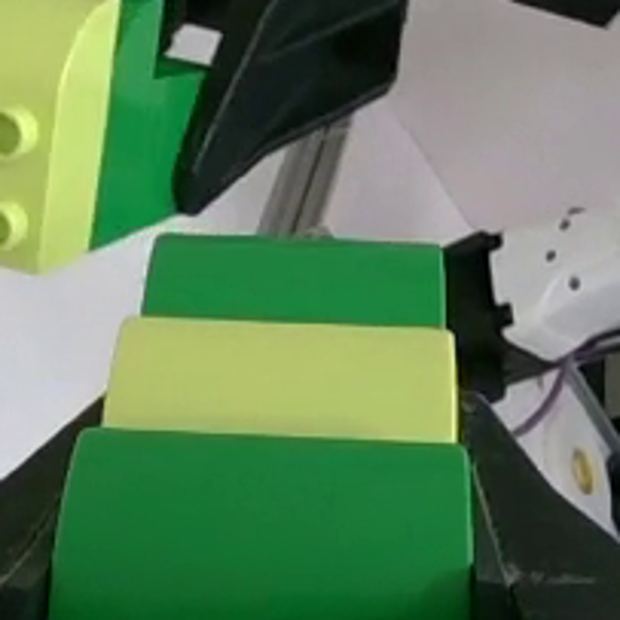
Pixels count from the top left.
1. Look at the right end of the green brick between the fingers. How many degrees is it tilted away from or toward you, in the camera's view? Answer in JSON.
{"direction": "toward", "degrees": 3}
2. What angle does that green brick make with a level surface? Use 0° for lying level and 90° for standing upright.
56°
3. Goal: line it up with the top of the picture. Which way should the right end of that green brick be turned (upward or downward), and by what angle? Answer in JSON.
{"turn": "up", "degrees": 2}
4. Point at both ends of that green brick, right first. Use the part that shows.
[445, 291] and [145, 279]
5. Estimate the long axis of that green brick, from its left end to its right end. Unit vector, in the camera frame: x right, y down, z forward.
x=1.00, y=0.04, z=-0.03
